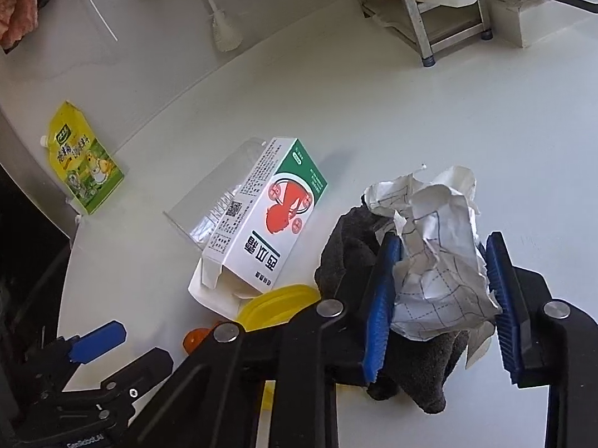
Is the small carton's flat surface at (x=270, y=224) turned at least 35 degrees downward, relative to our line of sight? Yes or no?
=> No
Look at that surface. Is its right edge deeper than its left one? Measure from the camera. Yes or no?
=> Yes
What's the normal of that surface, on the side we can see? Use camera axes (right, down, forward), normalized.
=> x=0.73, y=0.17, z=-0.66
